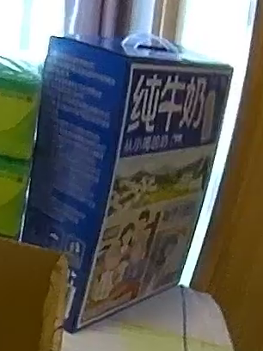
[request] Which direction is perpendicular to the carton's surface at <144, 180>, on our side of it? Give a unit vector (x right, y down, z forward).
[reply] x=0.80, y=0.37, z=-0.48
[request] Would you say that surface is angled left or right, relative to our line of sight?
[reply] Right
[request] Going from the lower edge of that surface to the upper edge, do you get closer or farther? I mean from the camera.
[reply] Closer
